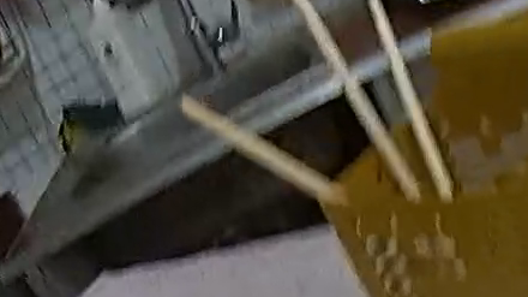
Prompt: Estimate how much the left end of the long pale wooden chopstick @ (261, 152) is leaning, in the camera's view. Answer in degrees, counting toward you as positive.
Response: 19

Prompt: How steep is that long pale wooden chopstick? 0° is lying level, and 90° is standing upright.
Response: 61 deg.

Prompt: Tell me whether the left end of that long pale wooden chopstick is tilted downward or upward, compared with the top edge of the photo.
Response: Upward.

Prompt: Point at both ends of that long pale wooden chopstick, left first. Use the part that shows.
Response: (179, 101) and (344, 203)

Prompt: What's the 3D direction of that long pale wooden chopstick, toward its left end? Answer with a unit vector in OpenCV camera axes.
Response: [-0.81, -0.49, -0.32]

